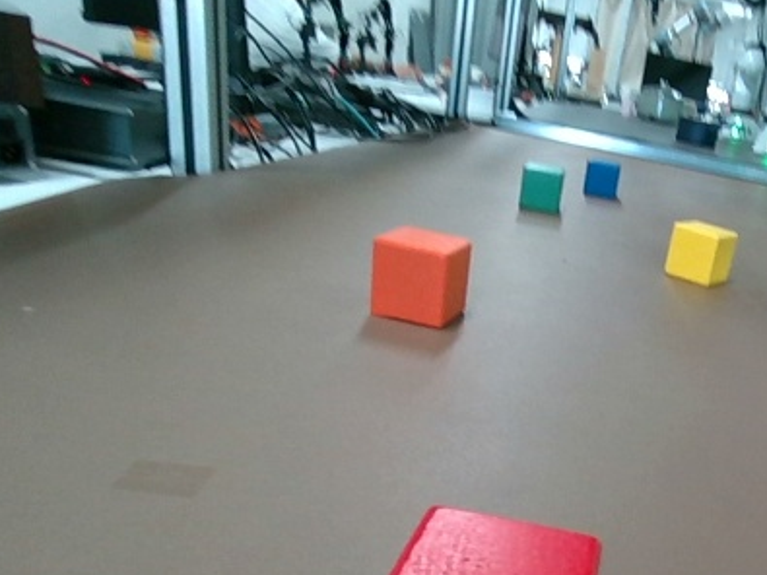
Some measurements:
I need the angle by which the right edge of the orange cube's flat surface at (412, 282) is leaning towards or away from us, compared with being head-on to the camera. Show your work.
Normal (right, down, forward): [-0.38, 0.23, -0.89]
Result: 21 degrees towards us
